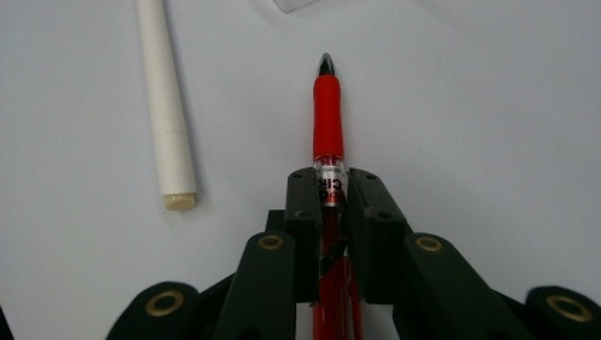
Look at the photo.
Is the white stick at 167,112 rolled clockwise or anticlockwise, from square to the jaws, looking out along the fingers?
Anticlockwise
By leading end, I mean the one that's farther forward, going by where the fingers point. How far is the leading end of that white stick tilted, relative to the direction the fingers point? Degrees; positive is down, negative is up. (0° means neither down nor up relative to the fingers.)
-44
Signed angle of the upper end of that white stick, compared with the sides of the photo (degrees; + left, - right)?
8
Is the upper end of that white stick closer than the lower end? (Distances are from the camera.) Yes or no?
No
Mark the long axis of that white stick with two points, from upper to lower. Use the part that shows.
150,0 and 181,211
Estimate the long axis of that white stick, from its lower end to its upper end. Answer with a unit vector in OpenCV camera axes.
[-0.31, -0.84, 0.44]
